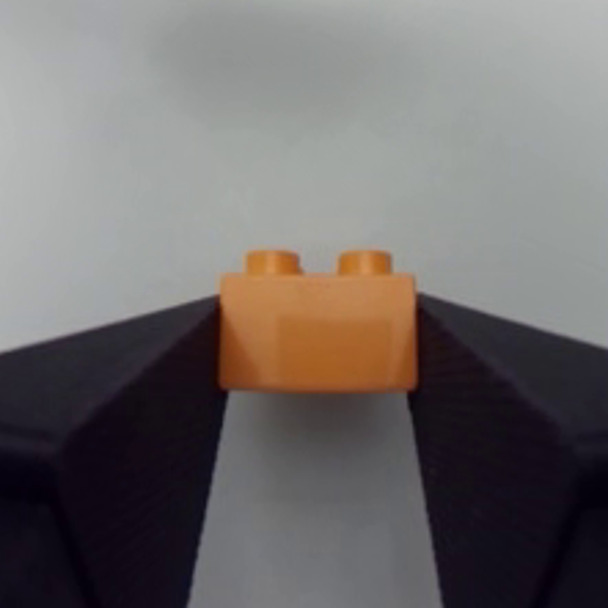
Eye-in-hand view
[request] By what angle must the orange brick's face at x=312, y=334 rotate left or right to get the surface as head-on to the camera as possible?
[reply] Turn it 1 deg right
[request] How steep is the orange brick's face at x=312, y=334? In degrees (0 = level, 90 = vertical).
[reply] 5 deg
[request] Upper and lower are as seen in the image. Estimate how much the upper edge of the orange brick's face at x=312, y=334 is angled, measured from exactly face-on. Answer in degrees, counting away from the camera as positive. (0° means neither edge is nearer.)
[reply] -5
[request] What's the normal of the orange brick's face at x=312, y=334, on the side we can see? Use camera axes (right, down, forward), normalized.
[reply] [-0.04, 0.04, -1.00]
